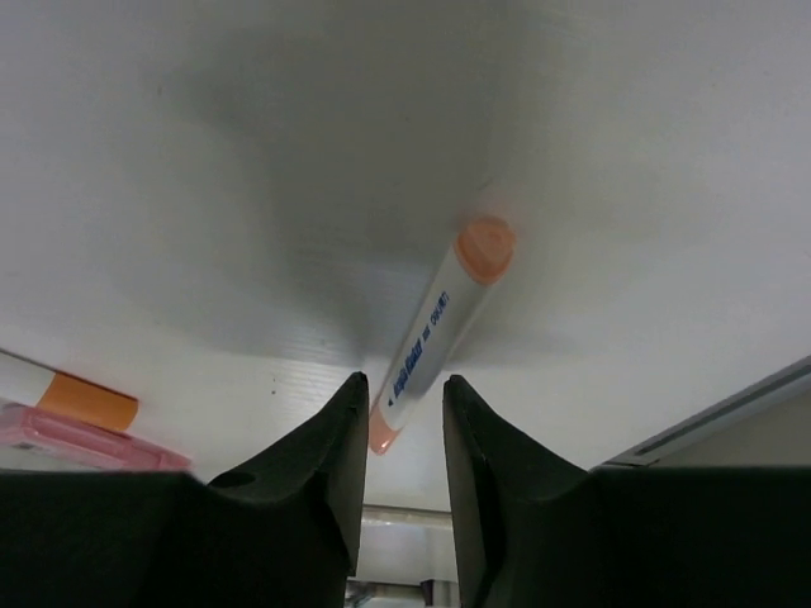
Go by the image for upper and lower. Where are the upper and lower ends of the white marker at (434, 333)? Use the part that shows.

(499, 219) and (368, 448)

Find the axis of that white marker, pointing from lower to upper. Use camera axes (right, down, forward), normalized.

x=0.24, y=-0.55, z=-0.80

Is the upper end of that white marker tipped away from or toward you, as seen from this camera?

toward

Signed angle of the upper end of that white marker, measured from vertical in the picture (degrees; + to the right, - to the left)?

30

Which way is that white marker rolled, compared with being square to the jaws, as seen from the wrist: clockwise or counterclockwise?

CW

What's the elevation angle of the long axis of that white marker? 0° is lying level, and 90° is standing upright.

0°

